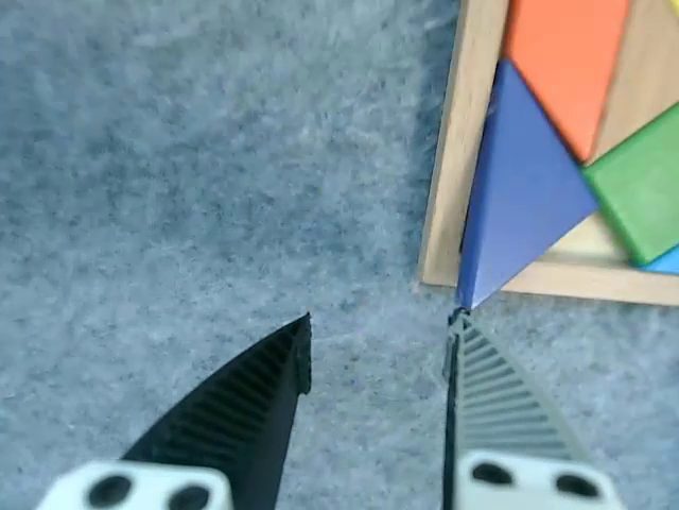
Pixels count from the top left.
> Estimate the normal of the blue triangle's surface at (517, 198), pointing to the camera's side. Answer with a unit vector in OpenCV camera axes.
[0.16, 0.15, -0.98]
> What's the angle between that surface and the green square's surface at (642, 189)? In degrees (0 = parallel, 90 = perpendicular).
15°
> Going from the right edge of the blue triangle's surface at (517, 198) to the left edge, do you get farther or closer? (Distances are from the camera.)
Closer
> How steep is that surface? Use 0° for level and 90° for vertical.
16°
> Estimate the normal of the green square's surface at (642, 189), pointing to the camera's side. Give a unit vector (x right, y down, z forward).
[-0.02, 0.33, -0.94]
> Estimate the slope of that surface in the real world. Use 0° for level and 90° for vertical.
2°
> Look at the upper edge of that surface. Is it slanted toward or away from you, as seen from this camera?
Toward me
